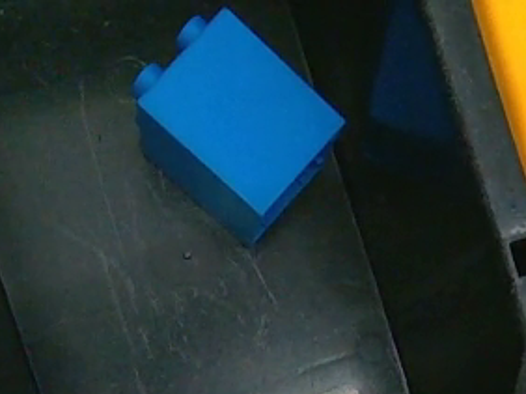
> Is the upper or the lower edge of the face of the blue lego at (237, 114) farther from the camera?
Upper.
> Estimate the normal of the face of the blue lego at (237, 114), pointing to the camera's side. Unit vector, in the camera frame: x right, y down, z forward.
[0.09, -0.29, -0.95]
